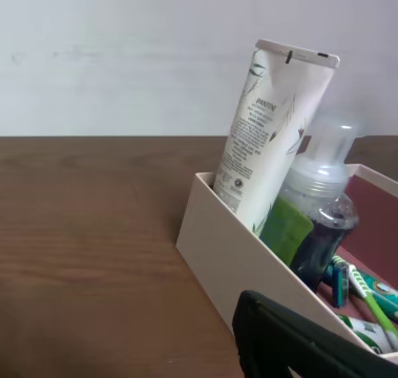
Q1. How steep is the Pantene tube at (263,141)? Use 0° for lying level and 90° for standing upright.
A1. 81 deg

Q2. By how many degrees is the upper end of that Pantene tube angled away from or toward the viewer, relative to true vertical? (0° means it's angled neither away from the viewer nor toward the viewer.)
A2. 9 deg away

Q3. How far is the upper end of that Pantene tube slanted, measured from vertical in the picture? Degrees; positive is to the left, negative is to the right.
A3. -18

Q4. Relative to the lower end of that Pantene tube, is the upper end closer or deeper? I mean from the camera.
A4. closer

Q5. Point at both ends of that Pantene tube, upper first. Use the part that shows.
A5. (294,43) and (236,227)

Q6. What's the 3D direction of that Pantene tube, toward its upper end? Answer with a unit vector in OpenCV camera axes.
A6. [0.22, -0.92, -0.34]

